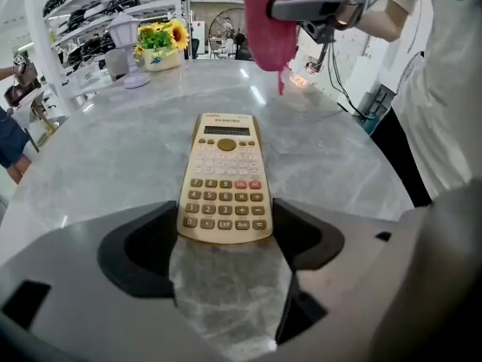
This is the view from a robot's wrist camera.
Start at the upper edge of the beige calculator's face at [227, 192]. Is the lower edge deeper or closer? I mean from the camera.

Closer

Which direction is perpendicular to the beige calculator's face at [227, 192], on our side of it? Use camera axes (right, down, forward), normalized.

(0.15, -0.45, -0.88)

